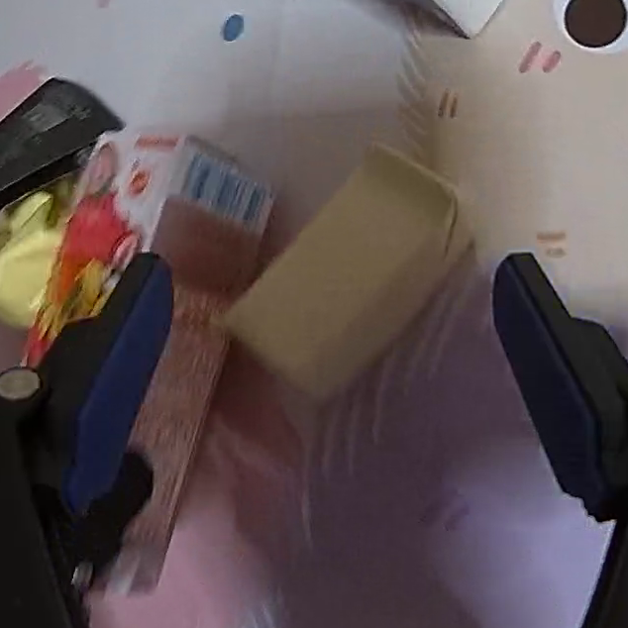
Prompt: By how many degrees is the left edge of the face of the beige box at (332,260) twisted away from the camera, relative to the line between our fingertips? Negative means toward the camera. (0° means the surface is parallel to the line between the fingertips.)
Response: 17

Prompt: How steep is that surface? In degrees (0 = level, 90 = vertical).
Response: 19°

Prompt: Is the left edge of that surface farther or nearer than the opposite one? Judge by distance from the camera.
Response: farther

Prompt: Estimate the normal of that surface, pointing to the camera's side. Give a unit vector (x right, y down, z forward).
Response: x=-0.32, y=-0.23, z=-0.92

